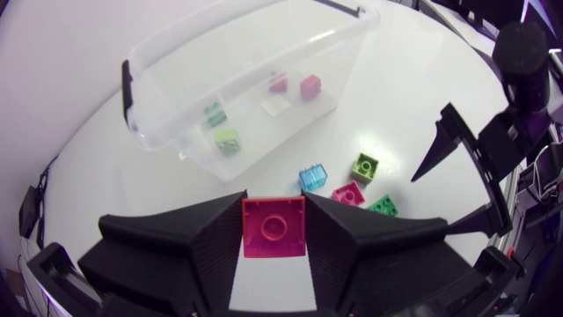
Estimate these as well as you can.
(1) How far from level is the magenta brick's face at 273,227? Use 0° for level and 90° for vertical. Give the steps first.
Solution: Normal (right, down, forward): x=0.11, y=0.04, z=-0.99
Up: x=-0.07, y=-0.43, z=-0.90
Result: 30°
